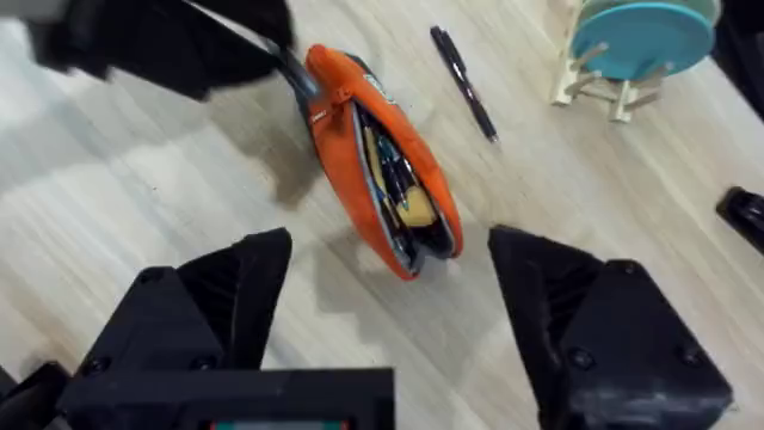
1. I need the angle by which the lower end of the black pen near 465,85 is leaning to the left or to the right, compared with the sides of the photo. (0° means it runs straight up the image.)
27 degrees to the right
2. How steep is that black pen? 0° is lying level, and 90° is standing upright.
0 degrees
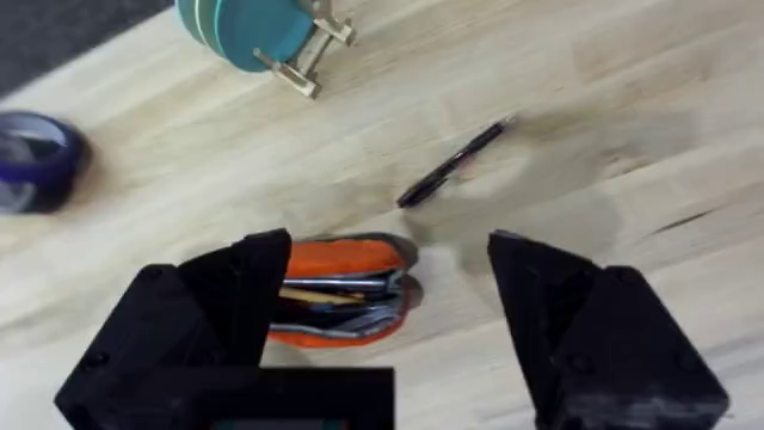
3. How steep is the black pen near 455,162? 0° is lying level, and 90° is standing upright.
2 degrees
